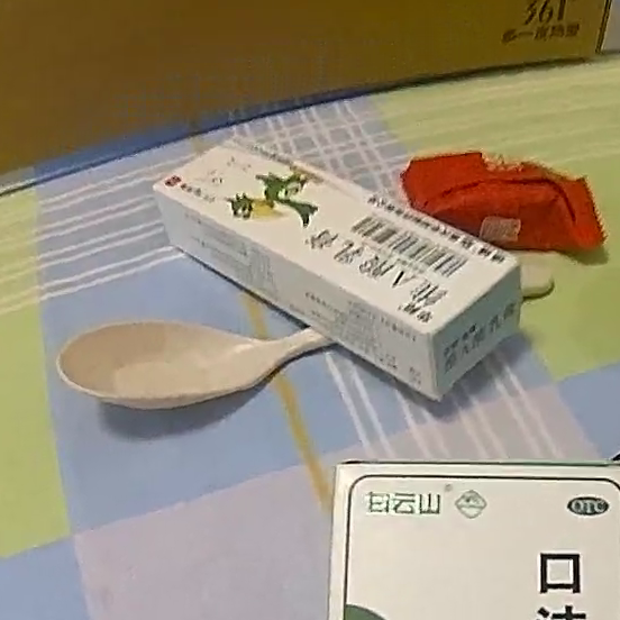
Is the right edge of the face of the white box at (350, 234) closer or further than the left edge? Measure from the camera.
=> closer
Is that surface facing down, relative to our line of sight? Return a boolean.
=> false
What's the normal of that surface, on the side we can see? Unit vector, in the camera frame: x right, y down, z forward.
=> [-0.16, -0.72, -0.68]
